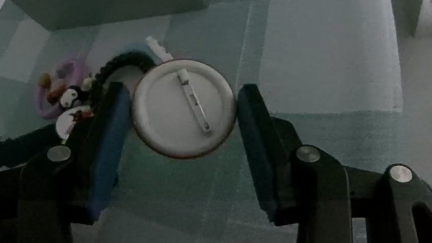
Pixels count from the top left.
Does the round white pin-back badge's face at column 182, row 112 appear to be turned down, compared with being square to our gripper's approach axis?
no
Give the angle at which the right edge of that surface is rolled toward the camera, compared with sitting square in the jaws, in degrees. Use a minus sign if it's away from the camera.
-3
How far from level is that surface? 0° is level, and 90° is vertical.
32 degrees
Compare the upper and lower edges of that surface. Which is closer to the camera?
lower
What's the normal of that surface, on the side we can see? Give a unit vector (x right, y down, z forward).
x=0.15, y=-0.16, z=-0.98
